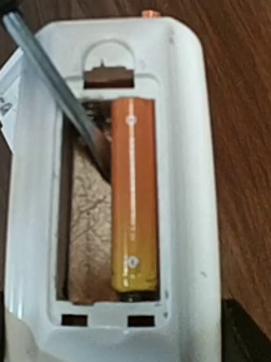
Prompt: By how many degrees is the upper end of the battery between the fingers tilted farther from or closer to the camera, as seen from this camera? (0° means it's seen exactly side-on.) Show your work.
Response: Ends: upper (133, 98); lower (134, 300)
Axis, lower to upper (right, down, forward): x=-0.01, y=-0.98, z=0.22
Result: 11 degrees farther from the camera

